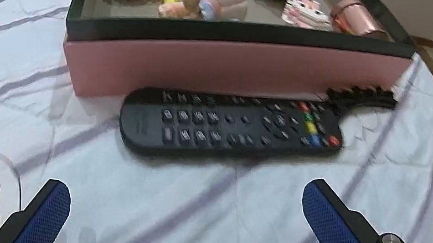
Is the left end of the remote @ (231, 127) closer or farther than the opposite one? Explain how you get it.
Ends: left (118, 121); right (344, 131)
Axis, right to left (right, down, forward): x=-0.96, y=-0.05, z=-0.28
Result: Closer
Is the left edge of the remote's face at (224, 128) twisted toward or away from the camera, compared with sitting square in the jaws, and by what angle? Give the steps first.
Normal (right, down, forward): x=0.27, y=-0.52, z=-0.81
Line between the fingertips: x=0.99, y=0.00, z=0.13
Result: Toward the camera by 9°
